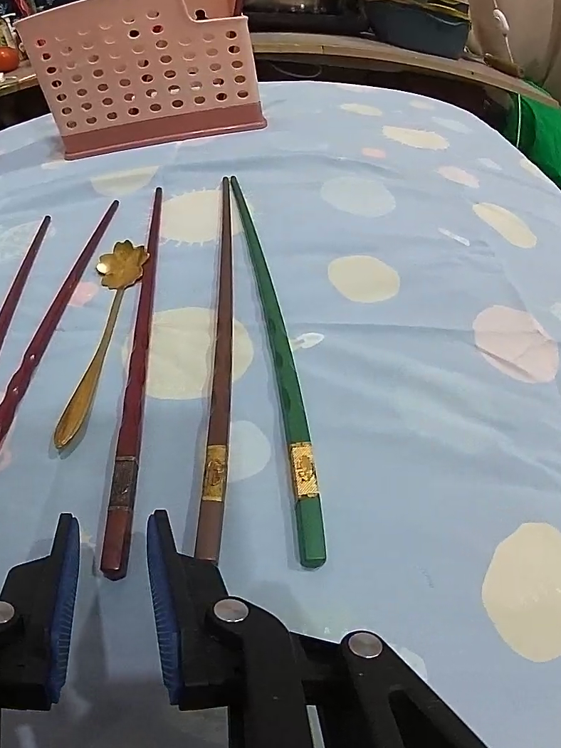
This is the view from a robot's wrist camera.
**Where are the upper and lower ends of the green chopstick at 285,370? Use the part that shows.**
231,177 and 314,568

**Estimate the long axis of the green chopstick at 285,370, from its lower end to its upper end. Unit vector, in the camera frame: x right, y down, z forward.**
(-0.15, -0.75, 0.64)

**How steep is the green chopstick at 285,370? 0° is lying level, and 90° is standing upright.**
1 deg

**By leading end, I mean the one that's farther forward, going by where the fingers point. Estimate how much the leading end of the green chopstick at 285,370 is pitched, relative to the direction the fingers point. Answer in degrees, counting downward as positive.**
-40

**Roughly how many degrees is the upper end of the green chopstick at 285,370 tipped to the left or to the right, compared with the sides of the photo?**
To the left by 12 deg

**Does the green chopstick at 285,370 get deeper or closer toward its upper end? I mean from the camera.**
Deeper

